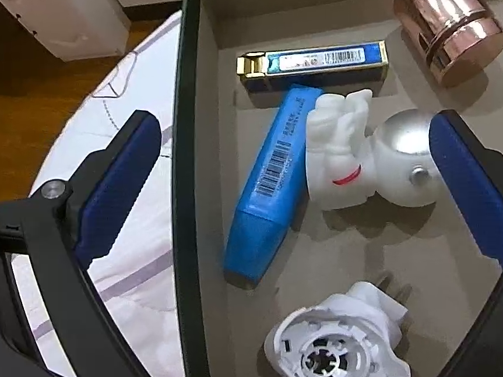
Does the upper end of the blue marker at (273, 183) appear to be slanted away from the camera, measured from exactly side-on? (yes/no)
Yes
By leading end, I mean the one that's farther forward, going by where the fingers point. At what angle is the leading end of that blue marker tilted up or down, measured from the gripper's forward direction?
Up by 39 deg
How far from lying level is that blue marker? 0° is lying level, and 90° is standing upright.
1 deg
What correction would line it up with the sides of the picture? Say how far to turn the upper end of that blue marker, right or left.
Turn it left by 16 deg
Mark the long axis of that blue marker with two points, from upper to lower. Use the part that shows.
(301, 84) and (244, 279)
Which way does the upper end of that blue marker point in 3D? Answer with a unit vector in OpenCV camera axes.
[0.29, -0.95, 0.10]
